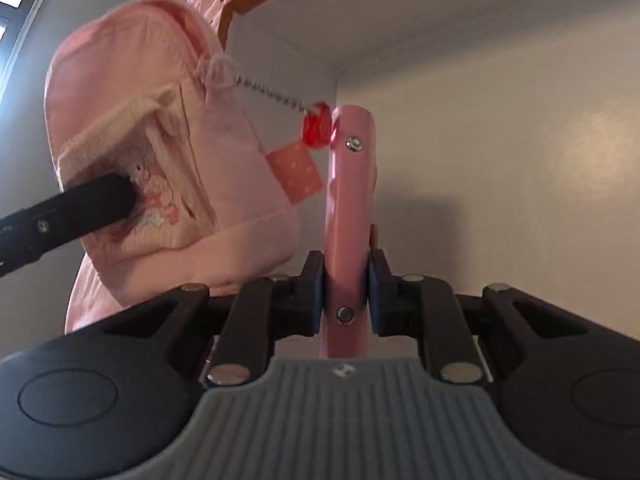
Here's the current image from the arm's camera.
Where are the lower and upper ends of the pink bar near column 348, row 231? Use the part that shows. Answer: column 344, row 358 and column 353, row 104
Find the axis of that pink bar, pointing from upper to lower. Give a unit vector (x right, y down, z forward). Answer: x=-0.04, y=1.00, z=0.00
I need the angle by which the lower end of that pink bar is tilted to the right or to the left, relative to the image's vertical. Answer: Left by 2 deg
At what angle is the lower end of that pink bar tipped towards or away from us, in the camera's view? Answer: Towards by 1 deg
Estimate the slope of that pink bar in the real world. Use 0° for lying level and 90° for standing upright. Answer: 2 deg
